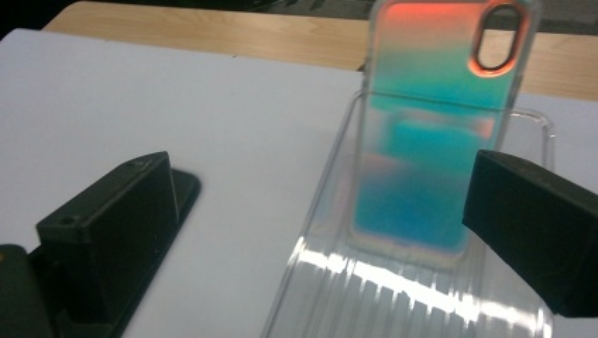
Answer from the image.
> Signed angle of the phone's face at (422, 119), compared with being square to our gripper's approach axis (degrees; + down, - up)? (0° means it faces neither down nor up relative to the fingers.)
2
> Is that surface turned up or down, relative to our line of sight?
down
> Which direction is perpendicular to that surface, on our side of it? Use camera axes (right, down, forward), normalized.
x=-0.32, y=0.32, z=-0.89
